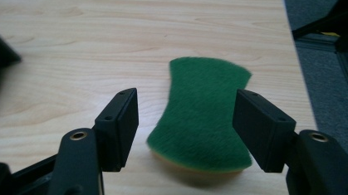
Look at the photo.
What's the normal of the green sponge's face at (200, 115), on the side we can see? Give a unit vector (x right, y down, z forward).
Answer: (-0.04, -0.50, -0.86)
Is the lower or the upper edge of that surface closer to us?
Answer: The lower edge
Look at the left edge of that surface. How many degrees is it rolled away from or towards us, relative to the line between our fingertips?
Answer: Away from us by 4°
